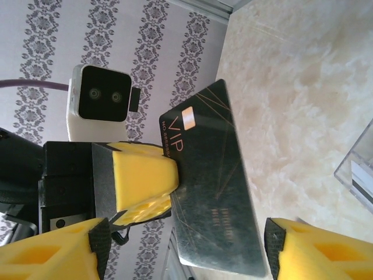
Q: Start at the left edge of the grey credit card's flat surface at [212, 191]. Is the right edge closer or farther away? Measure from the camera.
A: Closer.
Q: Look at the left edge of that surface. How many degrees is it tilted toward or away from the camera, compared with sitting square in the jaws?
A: 44 degrees away.
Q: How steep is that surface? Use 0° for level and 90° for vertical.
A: 28 degrees.
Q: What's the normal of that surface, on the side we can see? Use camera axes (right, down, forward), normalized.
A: [-0.70, 0.01, -0.72]
